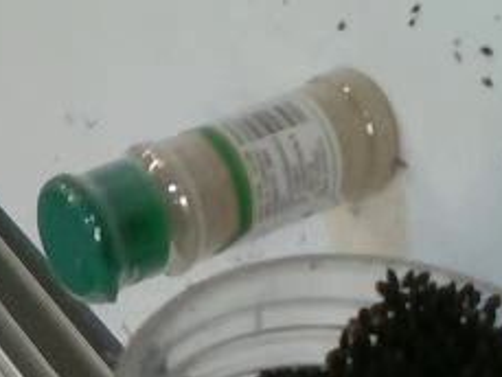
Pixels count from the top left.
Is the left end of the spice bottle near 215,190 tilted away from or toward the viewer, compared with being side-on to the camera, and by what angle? 34° toward the viewer
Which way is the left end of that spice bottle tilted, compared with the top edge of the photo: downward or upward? downward
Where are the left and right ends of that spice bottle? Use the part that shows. 48,260 and 392,115
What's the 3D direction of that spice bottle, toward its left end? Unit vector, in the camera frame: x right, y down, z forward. x=-0.77, y=0.31, z=-0.56
